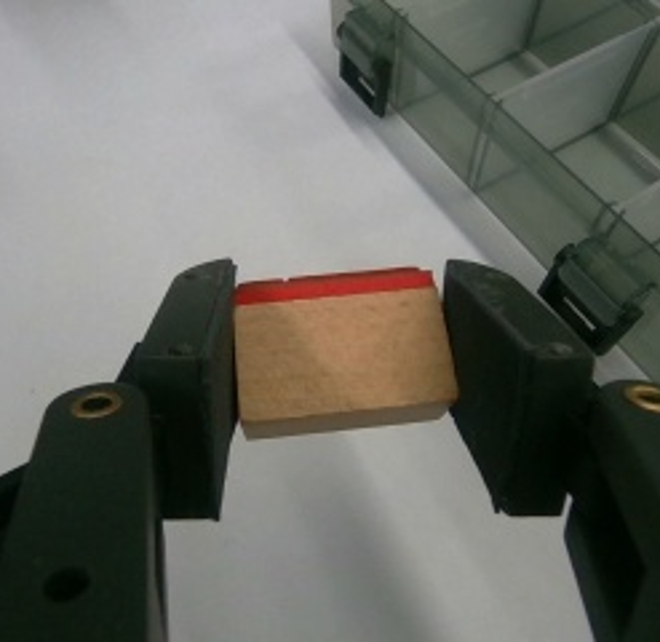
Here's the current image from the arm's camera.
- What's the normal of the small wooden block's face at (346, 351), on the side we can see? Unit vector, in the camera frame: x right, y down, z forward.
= [0.04, -0.33, -0.94]
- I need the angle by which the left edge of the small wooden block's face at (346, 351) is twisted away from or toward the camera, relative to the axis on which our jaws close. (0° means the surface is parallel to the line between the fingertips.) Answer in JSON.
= {"direction": "away", "degrees": 1}
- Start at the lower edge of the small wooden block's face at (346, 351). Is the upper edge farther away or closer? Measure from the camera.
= farther away
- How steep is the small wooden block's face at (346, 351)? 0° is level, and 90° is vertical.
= 9 degrees
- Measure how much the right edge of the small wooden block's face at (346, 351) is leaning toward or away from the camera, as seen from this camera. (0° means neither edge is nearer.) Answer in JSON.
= {"direction": "away", "degrees": 4}
